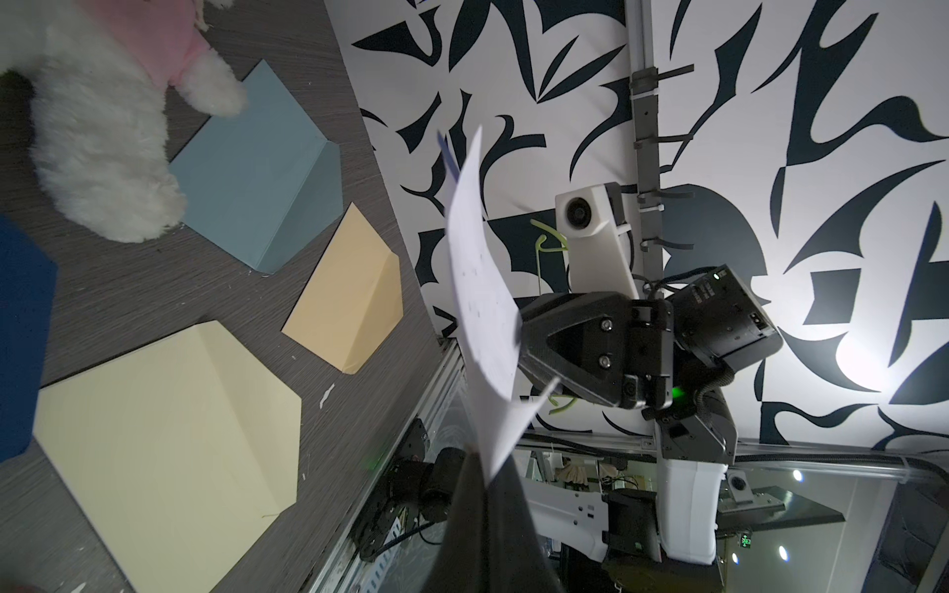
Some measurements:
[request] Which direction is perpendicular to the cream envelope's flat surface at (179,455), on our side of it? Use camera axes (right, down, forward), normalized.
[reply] x=0.92, y=-0.09, z=-0.38
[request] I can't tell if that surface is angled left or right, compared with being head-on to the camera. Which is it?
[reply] Right
